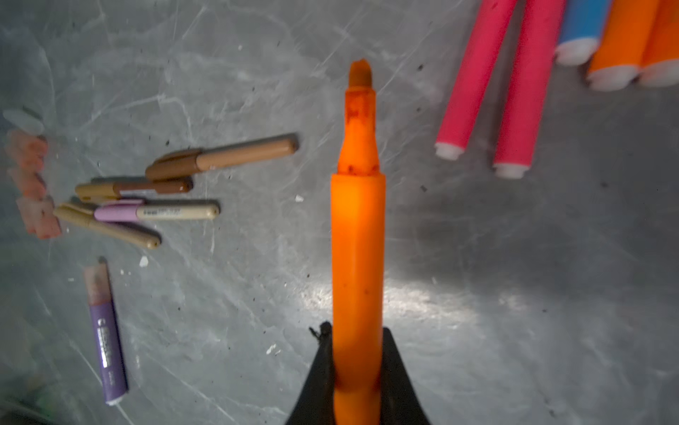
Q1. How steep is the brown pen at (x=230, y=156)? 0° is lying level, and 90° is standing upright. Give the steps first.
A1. Ends: right (x=297, y=144); left (x=144, y=171)
Axis, left to right (right, down, forward): (0.93, -0.06, -0.36)
Up: (-0.36, 0.13, -0.92)
Result: 1 degree.

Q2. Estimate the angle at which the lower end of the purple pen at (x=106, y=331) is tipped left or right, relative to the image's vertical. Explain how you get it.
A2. Ends: lower (x=119, y=402); upper (x=93, y=264)
Result: Right by 11 degrees.

